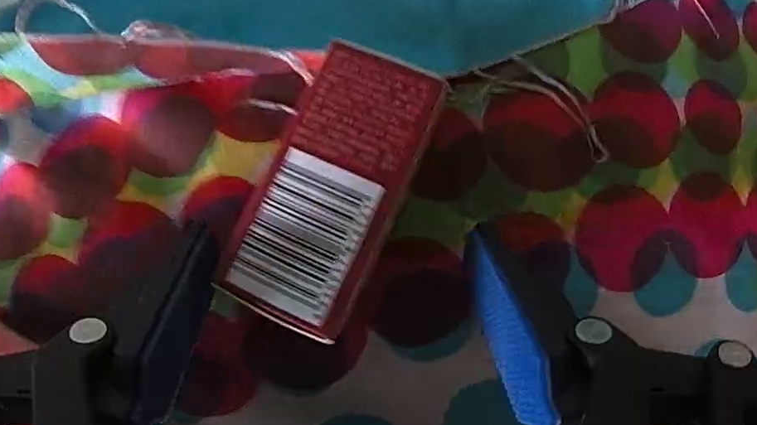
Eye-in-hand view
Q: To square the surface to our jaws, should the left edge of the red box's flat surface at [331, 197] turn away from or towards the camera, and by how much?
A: turn it towards the camera by 5°
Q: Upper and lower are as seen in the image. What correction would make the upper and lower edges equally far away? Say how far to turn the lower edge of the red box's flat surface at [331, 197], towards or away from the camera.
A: turn it away from the camera by 9°
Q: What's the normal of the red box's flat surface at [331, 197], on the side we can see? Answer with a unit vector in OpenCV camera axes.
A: (0.00, -0.12, -0.99)
